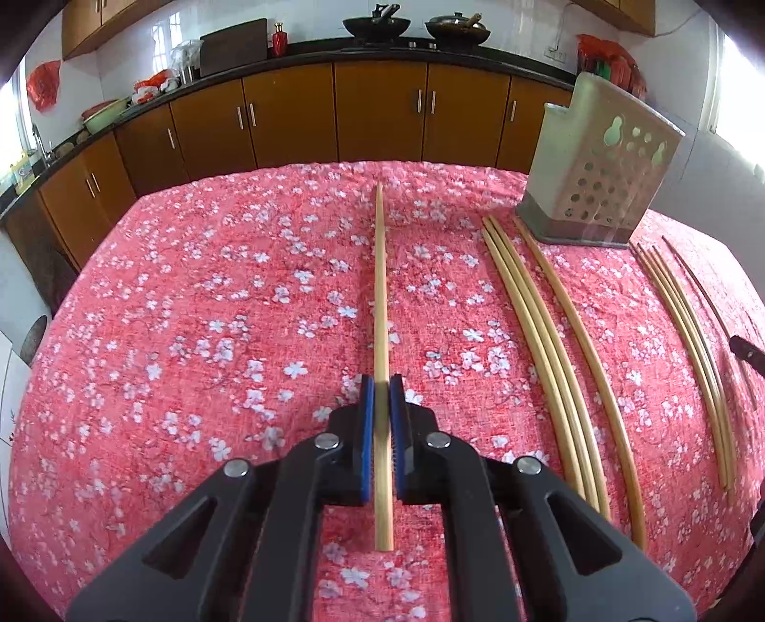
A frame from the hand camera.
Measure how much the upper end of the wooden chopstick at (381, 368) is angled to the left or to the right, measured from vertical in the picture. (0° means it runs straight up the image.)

Left by 1 degree.

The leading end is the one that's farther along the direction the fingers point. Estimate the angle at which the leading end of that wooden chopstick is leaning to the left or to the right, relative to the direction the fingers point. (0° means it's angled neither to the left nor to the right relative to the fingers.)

Left by 1 degree.

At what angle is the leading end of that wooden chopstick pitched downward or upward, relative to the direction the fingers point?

Up by 36 degrees.

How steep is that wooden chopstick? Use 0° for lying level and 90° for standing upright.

0 degrees.

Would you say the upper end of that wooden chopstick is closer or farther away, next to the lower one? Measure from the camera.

Farther away.

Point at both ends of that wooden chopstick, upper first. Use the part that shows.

(379, 183) and (384, 551)

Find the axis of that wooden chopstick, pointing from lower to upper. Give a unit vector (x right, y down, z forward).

x=-0.01, y=-0.77, z=0.63

